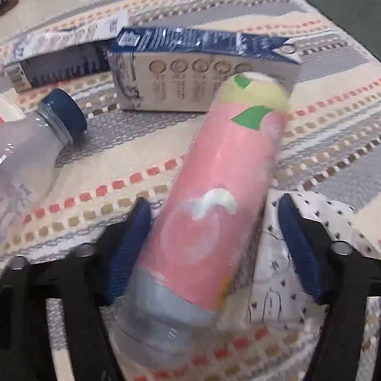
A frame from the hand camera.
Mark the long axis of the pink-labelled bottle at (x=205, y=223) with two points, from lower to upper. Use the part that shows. (x=139, y=363) and (x=266, y=76)
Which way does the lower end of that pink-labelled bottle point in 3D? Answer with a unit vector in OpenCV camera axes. [-0.42, 0.88, -0.21]
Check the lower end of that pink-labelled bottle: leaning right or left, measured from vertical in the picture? left
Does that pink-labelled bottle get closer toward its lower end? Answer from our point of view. yes
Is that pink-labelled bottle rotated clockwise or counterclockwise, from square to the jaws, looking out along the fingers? clockwise
